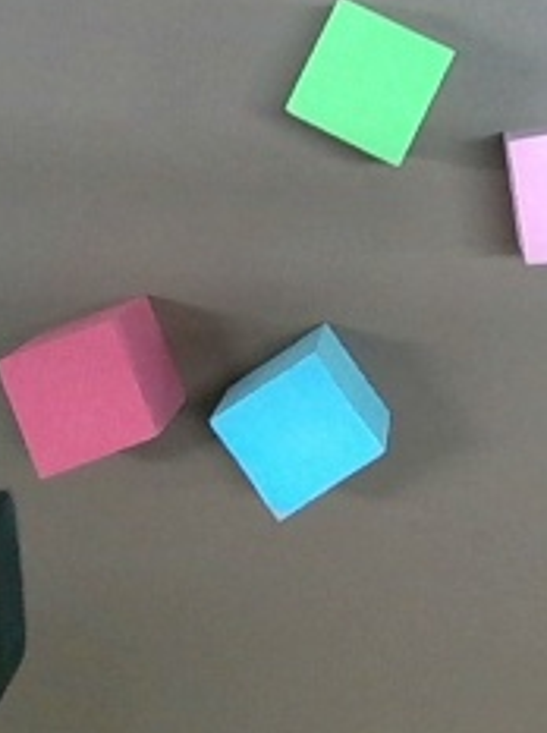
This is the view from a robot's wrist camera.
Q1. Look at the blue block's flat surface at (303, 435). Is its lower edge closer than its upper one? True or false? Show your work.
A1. Normal (right, down, forward): [-0.16, 0.24, -0.96]
Result: false

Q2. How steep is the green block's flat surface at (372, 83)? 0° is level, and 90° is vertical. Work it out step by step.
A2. Normal (right, down, forward): [-0.18, 0.22, -0.96]
Up: [-0.15, 0.25, -0.96]
Result: 2 deg

